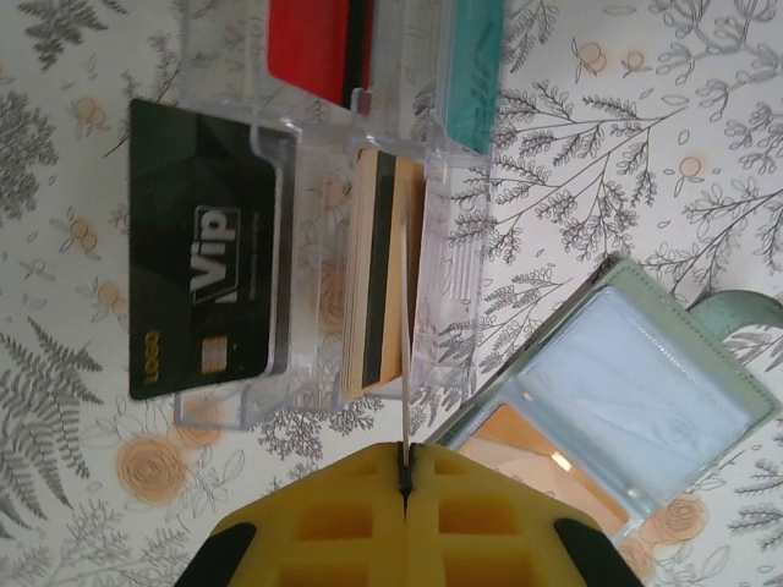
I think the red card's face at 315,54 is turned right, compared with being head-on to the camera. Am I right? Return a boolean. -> true
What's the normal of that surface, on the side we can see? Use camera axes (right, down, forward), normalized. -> x=0.85, y=0.12, z=-0.51
